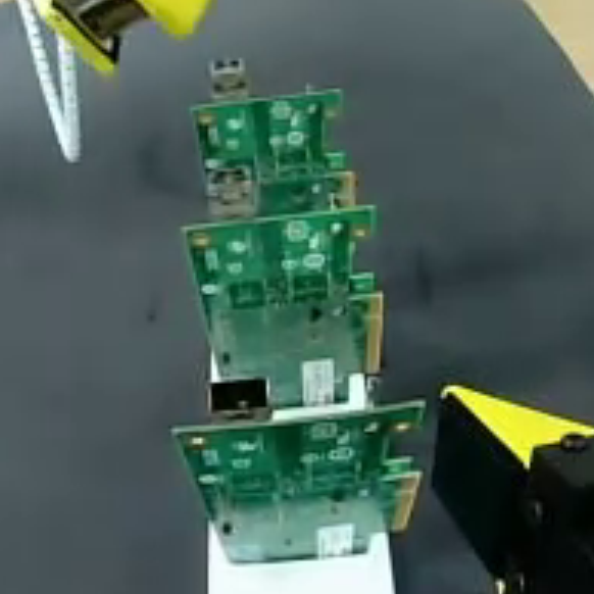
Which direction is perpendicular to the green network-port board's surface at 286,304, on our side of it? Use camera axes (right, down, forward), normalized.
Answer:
[0.07, 0.74, -0.66]
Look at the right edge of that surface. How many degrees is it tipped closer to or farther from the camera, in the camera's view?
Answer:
farther from the camera by 5 degrees
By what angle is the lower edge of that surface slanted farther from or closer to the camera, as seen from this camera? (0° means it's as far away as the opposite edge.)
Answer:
farther from the camera by 49 degrees
